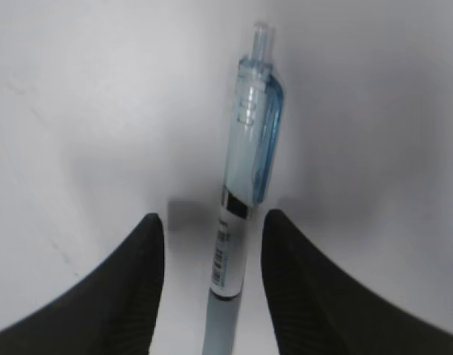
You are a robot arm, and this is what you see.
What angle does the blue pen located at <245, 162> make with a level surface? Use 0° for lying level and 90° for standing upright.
2 degrees
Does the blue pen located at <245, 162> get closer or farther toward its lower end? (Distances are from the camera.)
farther
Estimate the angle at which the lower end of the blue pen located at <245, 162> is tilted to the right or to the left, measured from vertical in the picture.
left by 9 degrees
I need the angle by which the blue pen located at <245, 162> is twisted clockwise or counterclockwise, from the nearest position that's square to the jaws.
CW by 8 degrees
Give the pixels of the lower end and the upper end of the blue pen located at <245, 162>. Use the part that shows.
<223, 298> and <269, 24>
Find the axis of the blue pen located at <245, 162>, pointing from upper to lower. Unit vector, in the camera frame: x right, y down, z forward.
(-0.15, 0.94, 0.30)
